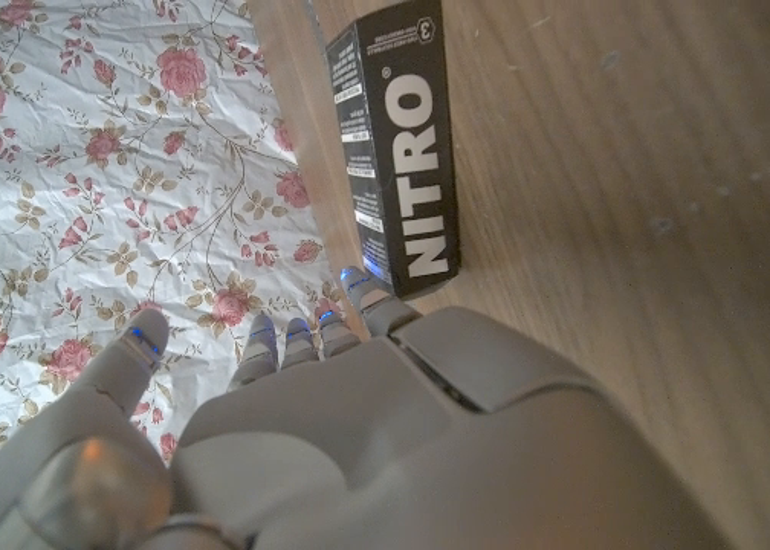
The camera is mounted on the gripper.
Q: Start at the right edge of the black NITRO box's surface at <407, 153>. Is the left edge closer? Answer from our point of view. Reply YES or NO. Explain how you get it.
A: Normal (right, down, forward): [0.41, 0.38, -0.83]
Result: YES
